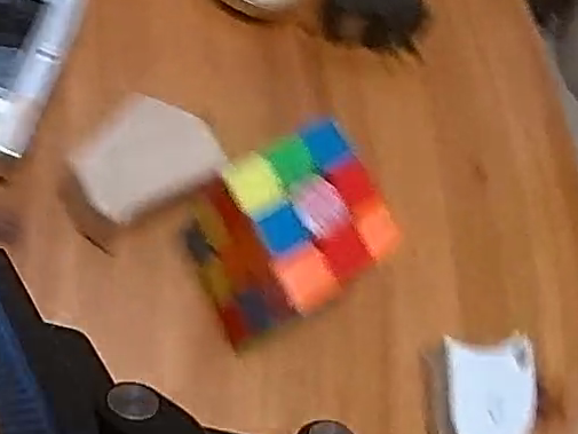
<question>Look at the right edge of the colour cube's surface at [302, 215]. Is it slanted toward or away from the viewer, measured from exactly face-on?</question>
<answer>away from the viewer</answer>
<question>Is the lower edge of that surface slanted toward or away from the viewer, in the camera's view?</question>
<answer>toward the viewer</answer>
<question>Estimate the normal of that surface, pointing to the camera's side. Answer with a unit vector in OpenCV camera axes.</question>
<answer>[0.40, -0.38, -0.83]</answer>
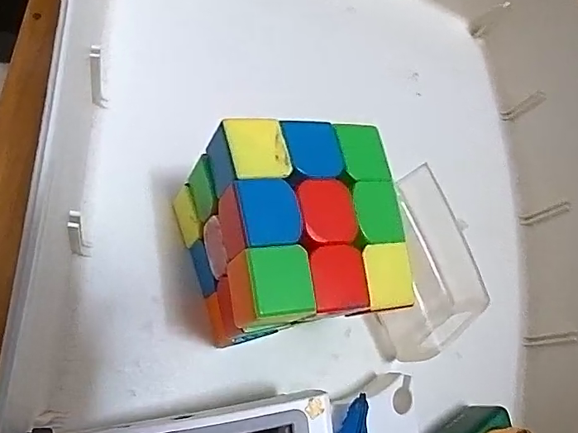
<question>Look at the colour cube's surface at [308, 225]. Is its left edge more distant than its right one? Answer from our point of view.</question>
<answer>no</answer>
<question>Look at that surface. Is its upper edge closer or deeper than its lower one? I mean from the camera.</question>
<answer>deeper</answer>
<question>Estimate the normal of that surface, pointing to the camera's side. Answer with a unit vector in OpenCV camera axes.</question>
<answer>[0.40, -0.30, -0.86]</answer>
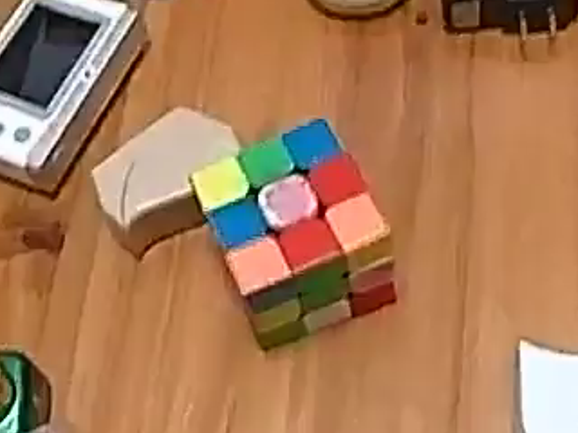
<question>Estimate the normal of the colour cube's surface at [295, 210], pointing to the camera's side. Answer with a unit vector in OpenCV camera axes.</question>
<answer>[-0.14, -0.45, -0.88]</answer>
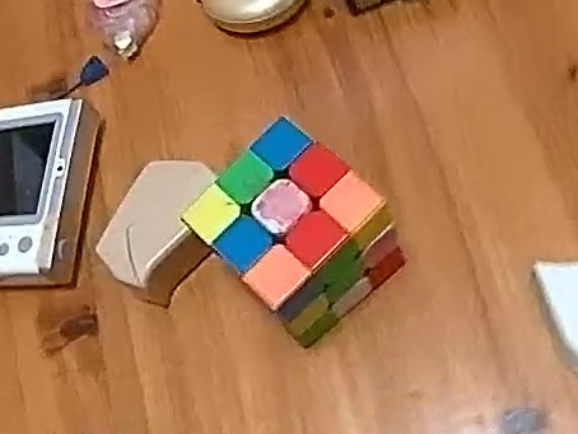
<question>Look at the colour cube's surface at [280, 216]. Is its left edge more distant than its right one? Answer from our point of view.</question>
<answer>yes</answer>
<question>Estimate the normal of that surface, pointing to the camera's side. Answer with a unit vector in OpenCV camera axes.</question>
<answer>[-0.26, -0.39, -0.89]</answer>
